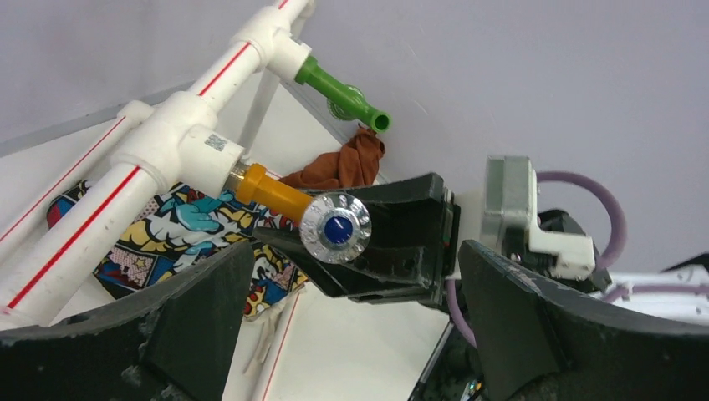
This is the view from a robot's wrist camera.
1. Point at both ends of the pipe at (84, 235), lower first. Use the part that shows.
(14, 317) and (139, 168)
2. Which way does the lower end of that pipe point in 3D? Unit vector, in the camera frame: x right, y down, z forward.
[-0.20, 0.75, -0.63]
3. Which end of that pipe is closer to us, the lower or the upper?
The lower end.
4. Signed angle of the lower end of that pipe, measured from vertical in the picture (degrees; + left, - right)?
40
